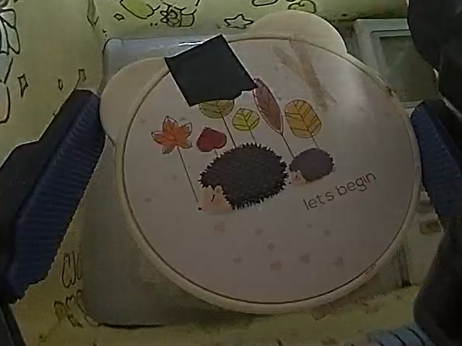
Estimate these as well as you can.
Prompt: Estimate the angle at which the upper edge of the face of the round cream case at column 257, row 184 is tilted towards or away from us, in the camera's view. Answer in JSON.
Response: {"direction": "away", "degrees": 17}

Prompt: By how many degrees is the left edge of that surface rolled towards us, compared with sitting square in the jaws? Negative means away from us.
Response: 1

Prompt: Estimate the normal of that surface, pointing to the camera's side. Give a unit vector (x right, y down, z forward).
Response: (-0.01, -0.32, -0.95)

